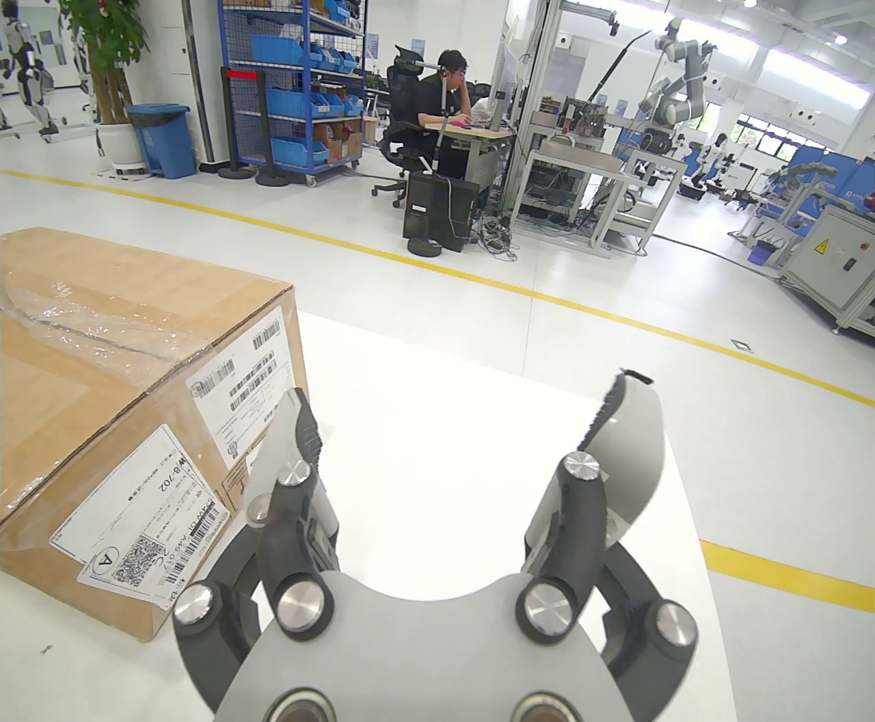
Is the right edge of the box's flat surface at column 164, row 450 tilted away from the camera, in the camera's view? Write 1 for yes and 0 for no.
1
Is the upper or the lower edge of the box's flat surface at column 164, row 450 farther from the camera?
lower
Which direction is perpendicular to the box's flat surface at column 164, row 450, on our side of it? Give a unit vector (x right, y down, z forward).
x=0.95, y=0.26, z=-0.19
